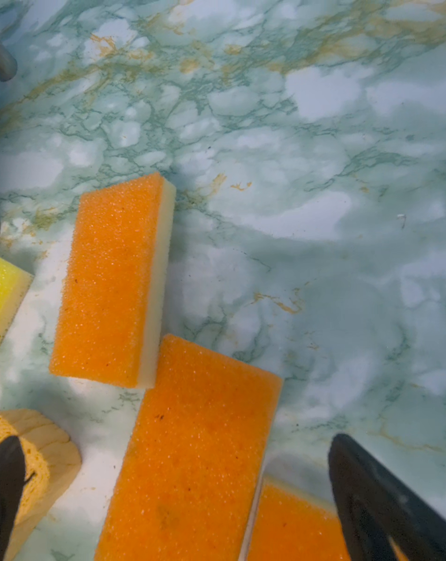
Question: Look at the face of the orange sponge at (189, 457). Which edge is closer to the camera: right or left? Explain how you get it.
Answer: Normal (right, down, forward): (-0.16, -0.23, -0.96)
Result: the right edge

